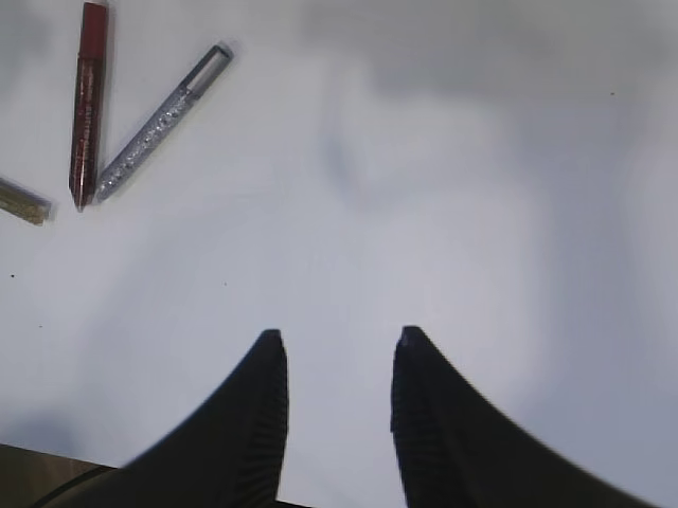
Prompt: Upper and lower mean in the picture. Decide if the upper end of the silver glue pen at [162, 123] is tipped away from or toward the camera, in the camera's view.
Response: Toward.

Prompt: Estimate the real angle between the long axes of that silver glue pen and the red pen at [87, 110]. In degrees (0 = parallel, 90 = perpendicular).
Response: 38°.

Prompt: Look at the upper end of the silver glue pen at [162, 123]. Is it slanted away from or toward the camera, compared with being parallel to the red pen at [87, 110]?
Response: Toward.

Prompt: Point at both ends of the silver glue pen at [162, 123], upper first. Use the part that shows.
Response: [227, 49] and [95, 199]

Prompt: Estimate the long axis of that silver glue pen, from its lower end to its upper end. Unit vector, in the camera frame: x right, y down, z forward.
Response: [0.71, -0.64, -0.30]

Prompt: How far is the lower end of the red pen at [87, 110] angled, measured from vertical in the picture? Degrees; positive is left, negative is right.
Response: 5

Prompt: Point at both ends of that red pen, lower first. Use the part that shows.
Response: [79, 211] and [96, 4]

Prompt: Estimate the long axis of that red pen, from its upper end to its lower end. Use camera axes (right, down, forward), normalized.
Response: [-0.15, 0.97, 0.18]

